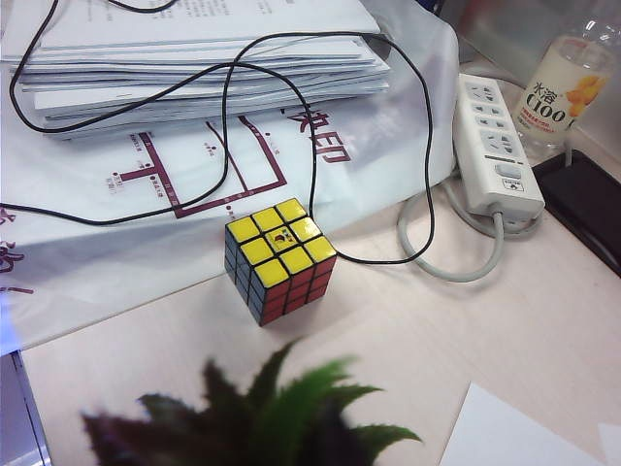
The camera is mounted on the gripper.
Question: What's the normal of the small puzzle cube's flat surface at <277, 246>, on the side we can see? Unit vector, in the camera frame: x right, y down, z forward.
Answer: x=0.14, y=-0.57, z=-0.81

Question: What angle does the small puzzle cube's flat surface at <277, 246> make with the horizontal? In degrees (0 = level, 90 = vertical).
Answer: 1°

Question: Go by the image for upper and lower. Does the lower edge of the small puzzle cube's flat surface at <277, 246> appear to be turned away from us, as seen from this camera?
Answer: no

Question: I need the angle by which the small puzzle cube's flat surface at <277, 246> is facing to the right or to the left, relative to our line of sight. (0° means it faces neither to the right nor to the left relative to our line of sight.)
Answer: right by 5°

